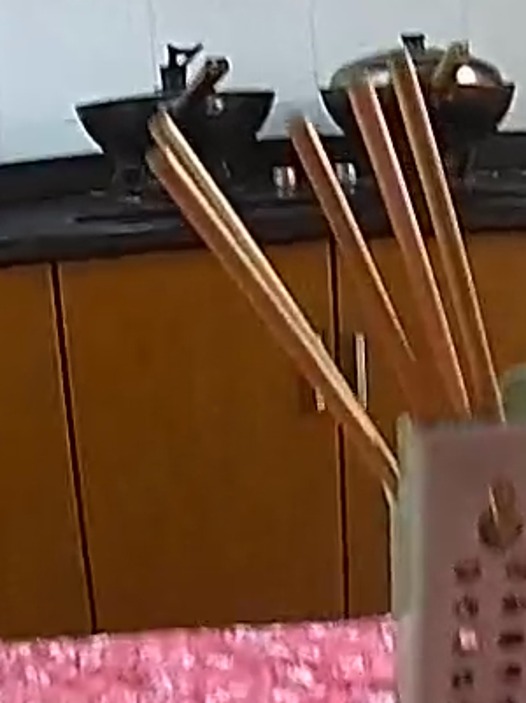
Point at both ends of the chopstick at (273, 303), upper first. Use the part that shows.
(143, 123) and (398, 486)

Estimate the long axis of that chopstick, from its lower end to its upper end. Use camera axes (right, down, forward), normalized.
x=-0.52, y=-0.73, z=-0.45

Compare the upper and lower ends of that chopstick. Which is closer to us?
Upper

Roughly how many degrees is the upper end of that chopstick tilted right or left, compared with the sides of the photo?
35 deg left

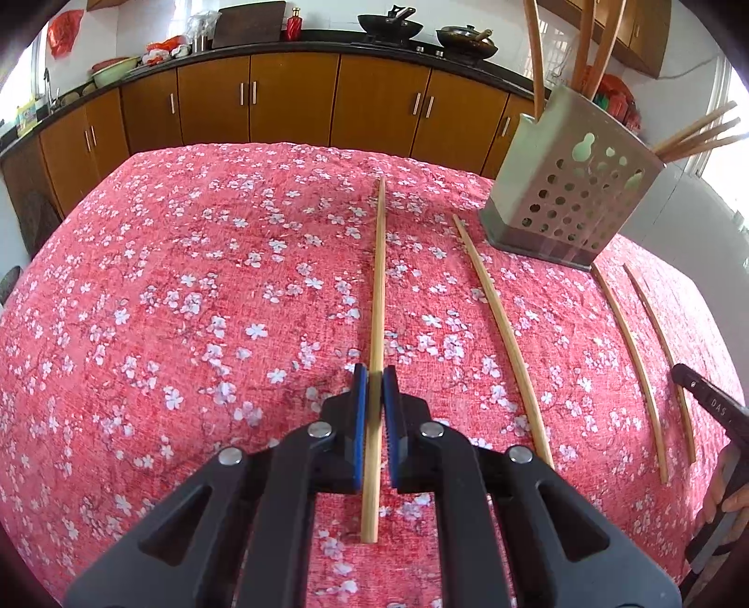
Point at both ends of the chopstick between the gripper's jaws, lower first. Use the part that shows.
(369, 543) and (382, 176)

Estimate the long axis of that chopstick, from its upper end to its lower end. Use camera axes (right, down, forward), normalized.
x=-0.03, y=0.78, z=-0.63

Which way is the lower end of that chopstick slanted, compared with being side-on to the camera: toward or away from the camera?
Toward

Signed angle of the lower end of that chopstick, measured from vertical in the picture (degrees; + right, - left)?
-2

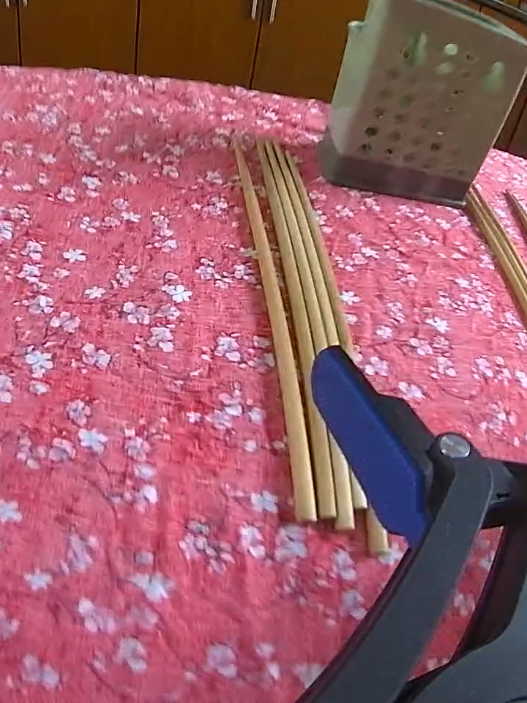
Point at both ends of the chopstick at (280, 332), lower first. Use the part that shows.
(307, 523) and (235, 142)

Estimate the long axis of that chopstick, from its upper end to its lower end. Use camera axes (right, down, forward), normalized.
x=0.14, y=0.83, z=-0.54

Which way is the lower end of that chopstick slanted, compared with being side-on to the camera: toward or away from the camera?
Toward

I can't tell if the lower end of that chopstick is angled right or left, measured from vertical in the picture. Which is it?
Right

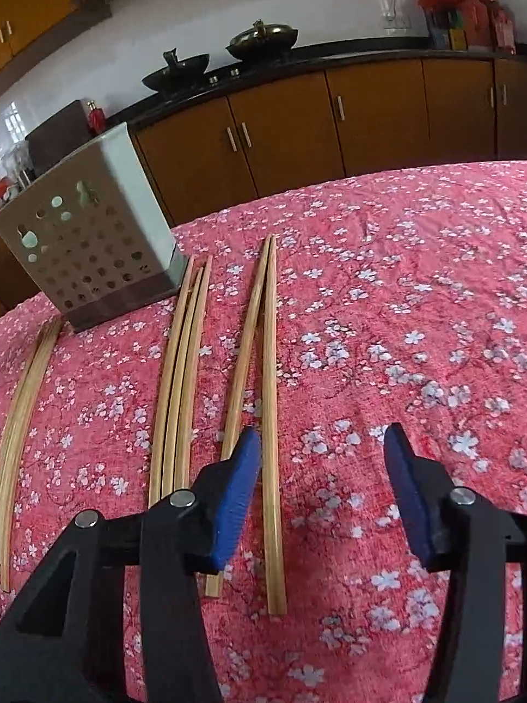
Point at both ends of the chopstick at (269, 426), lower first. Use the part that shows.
(279, 614) and (272, 236)

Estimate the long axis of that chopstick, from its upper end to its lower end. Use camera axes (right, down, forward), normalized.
x=-0.02, y=0.76, z=-0.65

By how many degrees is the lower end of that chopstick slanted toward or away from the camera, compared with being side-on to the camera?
40 deg toward

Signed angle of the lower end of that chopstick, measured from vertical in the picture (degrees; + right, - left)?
1

